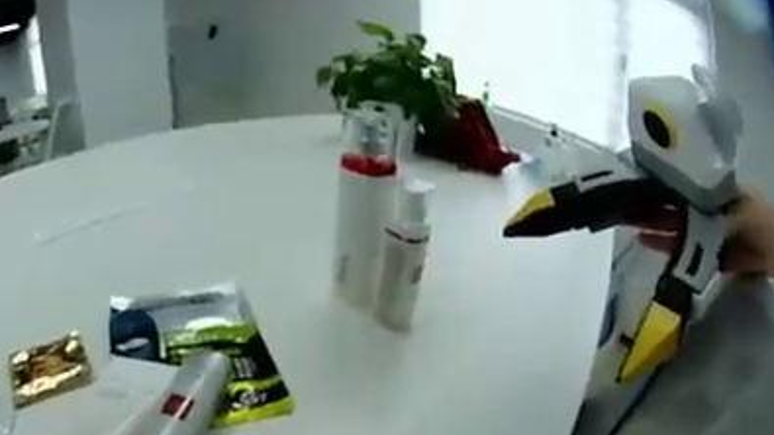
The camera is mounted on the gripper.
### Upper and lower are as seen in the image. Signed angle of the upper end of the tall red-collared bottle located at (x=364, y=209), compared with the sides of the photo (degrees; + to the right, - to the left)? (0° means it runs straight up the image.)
8

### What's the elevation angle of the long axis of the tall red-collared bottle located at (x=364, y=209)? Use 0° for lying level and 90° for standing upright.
85°

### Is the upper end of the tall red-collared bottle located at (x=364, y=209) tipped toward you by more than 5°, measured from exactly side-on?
yes

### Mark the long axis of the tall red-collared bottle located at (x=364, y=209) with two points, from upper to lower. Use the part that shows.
(x=375, y=112) and (x=347, y=306)

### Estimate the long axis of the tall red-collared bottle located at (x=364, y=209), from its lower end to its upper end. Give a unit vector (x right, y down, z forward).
[0.19, -0.95, -0.25]

